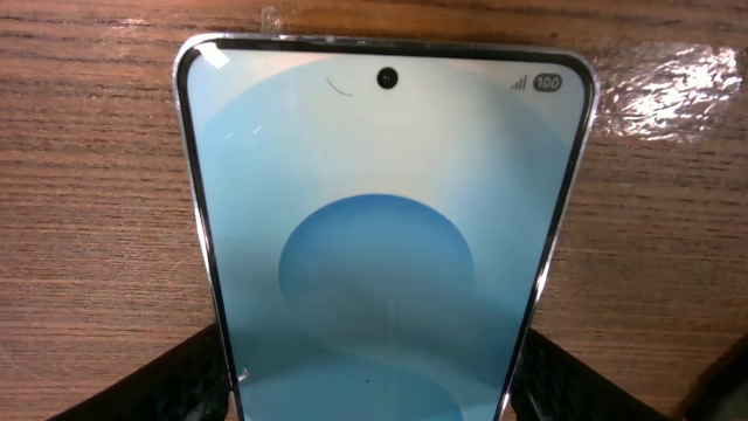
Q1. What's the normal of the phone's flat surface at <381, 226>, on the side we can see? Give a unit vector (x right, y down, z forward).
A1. x=0.01, y=0.44, z=-0.90

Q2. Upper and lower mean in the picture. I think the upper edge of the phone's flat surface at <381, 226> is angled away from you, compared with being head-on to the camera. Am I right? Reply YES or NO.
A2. NO

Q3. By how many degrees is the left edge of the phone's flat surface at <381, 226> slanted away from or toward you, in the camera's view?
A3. 2 degrees toward

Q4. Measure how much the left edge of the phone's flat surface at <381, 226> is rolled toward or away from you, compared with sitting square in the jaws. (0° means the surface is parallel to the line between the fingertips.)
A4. 1 degree toward

